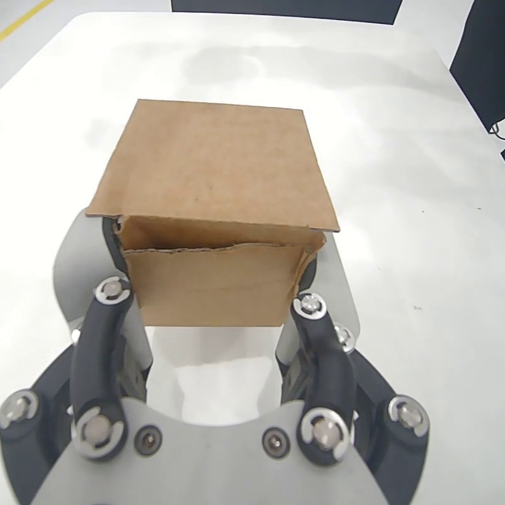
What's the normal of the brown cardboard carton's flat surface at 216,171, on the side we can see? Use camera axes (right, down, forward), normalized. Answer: [0.13, -0.60, -0.79]
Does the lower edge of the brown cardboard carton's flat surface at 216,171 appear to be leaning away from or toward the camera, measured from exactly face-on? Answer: toward
